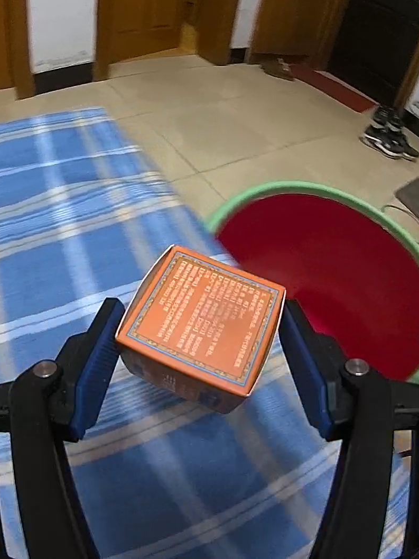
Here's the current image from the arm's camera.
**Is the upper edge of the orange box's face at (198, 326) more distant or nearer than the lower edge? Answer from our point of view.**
More distant

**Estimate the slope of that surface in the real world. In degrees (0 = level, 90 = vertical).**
6°

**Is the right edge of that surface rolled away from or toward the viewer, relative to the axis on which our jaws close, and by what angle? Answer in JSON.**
{"direction": "away", "degrees": 5}

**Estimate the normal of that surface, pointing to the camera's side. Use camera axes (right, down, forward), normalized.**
[0.12, -0.47, -0.87]

